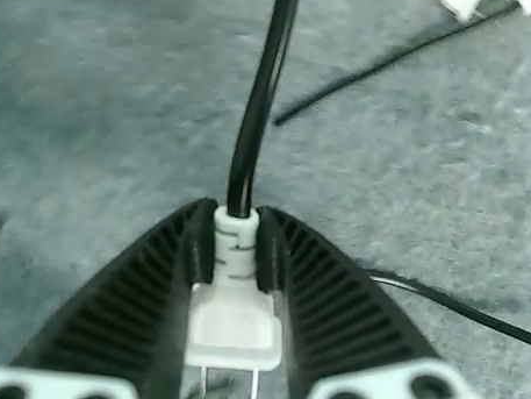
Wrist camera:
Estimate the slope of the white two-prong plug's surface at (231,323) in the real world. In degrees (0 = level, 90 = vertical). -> 15°.
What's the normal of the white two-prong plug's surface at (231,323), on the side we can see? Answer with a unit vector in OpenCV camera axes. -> x=0.01, y=-0.02, z=-1.00
